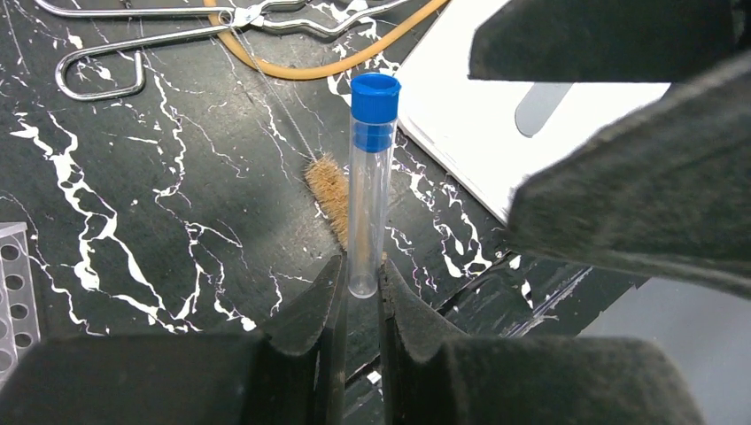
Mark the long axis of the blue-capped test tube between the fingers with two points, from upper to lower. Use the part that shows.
(374,73) and (364,298)
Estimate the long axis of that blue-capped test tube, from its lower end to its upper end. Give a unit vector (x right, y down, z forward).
(0.05, -0.75, -0.66)
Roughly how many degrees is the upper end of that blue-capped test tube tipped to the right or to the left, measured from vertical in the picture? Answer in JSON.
{"direction": "right", "degrees": 3}
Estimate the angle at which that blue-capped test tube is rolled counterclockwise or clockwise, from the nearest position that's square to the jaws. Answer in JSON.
{"direction": "CW", "degrees": 2}
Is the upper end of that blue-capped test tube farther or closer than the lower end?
Closer.
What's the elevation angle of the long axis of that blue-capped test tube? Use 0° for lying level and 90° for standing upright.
32 degrees.
